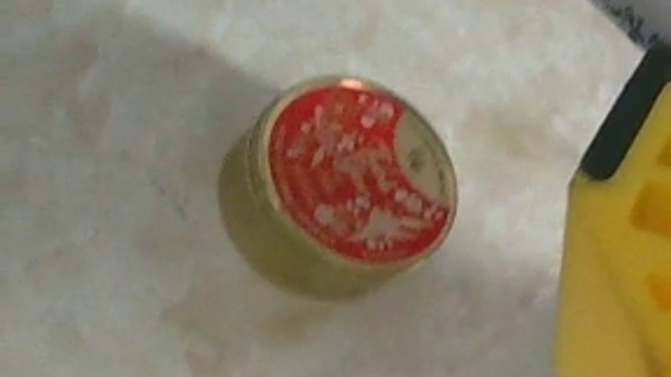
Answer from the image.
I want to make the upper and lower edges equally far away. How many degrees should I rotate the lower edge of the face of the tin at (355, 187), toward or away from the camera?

Turn it away from the camera by 27°.

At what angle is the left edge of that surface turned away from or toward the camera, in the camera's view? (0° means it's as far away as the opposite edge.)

Toward the camera by 31°.

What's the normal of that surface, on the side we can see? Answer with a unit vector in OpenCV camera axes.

[0.45, -0.40, -0.80]

